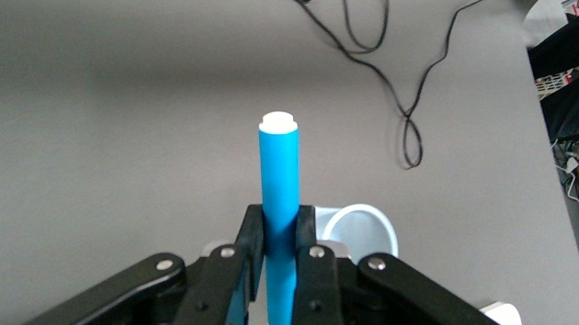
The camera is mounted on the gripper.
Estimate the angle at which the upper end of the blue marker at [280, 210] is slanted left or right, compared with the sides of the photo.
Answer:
0°
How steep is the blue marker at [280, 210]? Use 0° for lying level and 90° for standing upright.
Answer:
27°
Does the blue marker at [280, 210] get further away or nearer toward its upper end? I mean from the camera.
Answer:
Nearer
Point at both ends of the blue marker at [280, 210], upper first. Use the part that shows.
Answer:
[279, 112] and [280, 324]
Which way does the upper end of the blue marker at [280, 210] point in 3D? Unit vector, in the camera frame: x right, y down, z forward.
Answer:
(0.00, -0.90, -0.44)
